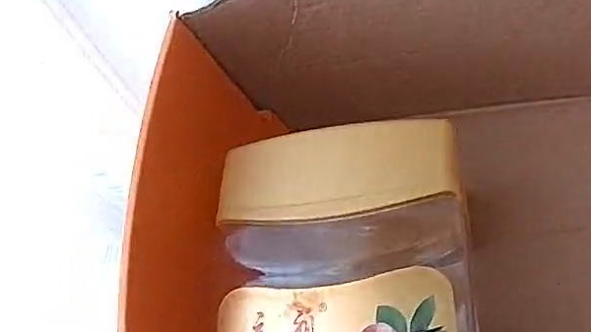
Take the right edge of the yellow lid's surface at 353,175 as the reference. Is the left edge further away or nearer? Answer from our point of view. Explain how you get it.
Normal (right, down, forward): x=-0.32, y=-0.45, z=-0.83
Result: further away

